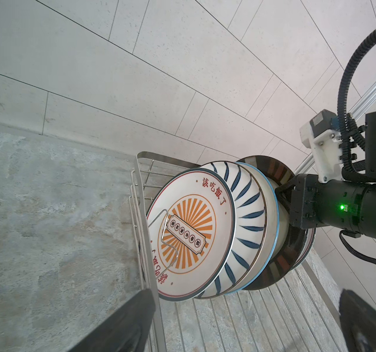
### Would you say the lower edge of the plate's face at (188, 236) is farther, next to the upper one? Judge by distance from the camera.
no

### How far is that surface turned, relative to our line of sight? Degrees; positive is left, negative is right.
42

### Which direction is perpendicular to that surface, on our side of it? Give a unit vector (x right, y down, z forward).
(-0.65, -0.39, -0.65)

